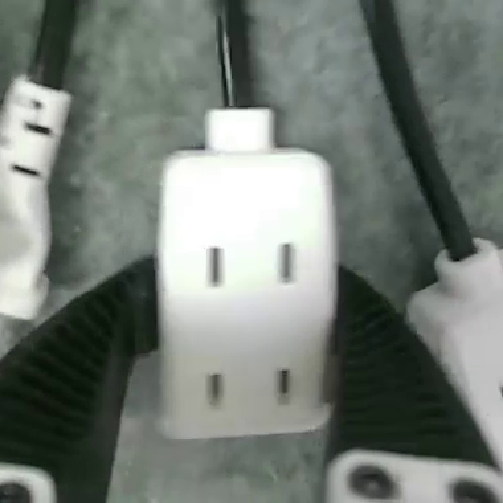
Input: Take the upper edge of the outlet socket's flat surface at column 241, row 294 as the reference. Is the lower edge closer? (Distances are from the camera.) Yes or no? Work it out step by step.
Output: Normal (right, down, forward): [0.13, 0.25, -0.96]
Result: No
